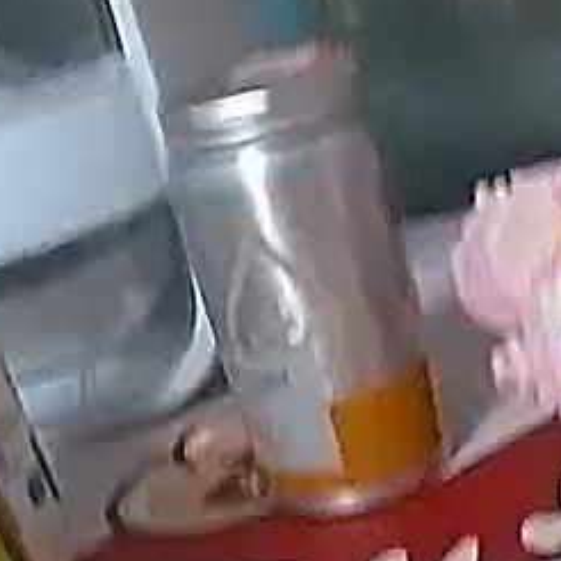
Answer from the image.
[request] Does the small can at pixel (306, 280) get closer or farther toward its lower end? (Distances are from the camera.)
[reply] farther
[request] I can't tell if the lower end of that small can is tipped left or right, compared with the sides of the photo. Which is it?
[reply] right
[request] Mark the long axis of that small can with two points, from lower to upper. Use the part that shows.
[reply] (375, 502) and (239, 60)
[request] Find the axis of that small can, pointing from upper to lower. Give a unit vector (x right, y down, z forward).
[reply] [0.30, 0.92, 0.25]
